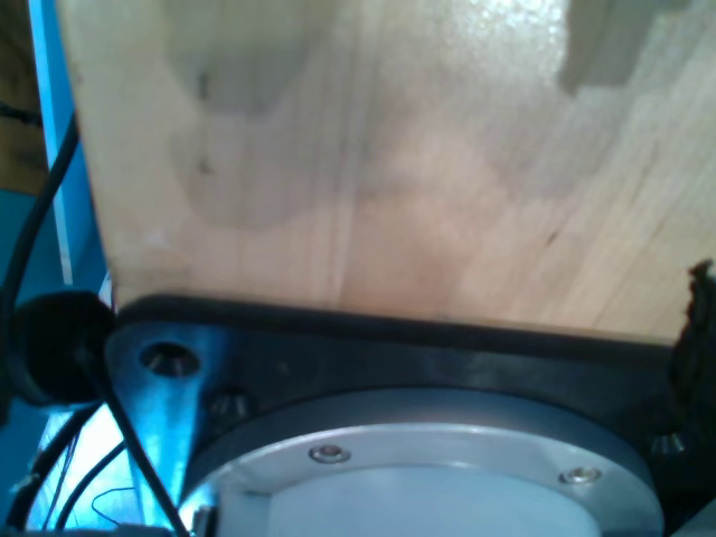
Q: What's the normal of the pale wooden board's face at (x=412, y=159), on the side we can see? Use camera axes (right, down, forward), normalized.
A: (-0.02, 0.71, -0.70)
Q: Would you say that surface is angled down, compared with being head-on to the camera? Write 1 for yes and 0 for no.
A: 1
